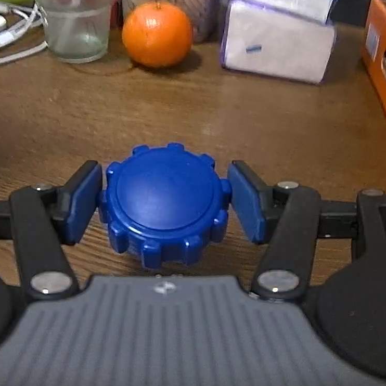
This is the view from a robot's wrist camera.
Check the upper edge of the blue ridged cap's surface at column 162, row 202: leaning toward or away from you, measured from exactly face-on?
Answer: away from me
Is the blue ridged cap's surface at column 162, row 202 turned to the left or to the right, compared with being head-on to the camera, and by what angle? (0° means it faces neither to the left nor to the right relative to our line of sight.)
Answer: 1 degree to the right
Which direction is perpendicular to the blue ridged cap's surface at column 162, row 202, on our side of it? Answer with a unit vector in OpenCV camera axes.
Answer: x=0.08, y=-0.48, z=-0.88
